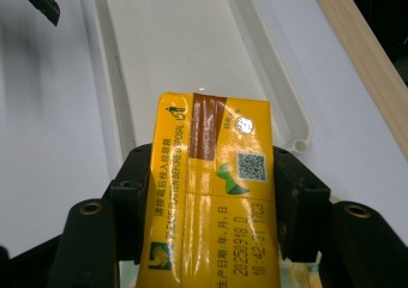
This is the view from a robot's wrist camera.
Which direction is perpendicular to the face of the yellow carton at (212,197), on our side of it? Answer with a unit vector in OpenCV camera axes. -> [0.08, -0.39, -0.92]
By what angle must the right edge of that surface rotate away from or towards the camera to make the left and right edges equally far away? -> Turn it towards the camera by 7°
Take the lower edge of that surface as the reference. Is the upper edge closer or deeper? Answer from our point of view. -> Deeper
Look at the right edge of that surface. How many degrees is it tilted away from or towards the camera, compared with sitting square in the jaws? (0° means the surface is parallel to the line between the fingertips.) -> 0°
